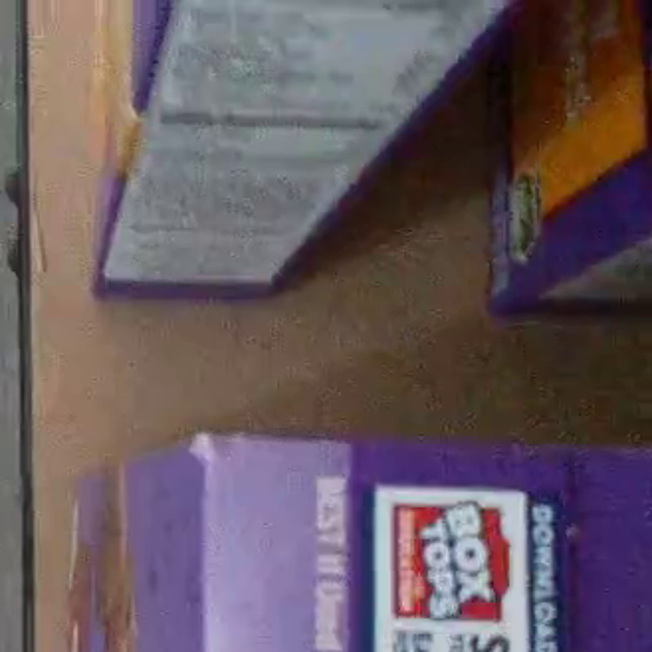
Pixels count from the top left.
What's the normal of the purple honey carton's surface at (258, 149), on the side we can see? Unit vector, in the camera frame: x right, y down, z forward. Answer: x=0.01, y=0.98, z=-0.20
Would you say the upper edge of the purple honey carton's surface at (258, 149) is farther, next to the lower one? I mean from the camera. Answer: no
